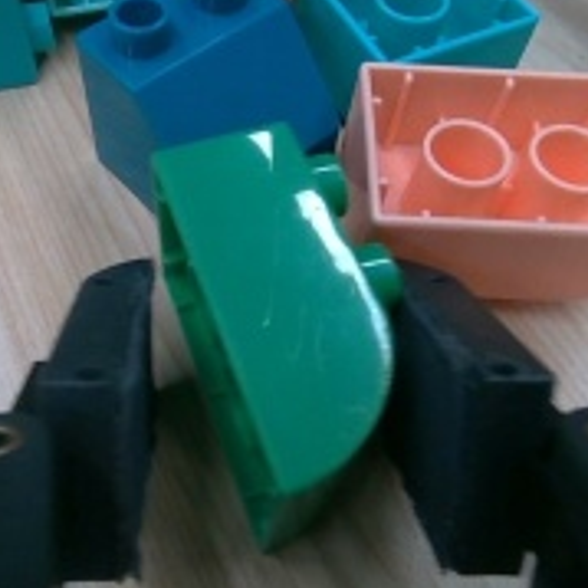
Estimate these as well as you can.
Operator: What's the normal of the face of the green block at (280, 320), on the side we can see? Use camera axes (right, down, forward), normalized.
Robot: [0.11, -0.45, -0.89]
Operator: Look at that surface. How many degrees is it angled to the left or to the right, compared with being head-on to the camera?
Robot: right by 6 degrees
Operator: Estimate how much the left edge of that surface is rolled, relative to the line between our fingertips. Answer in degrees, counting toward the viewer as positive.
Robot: 0
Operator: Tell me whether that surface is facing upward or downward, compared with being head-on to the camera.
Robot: up
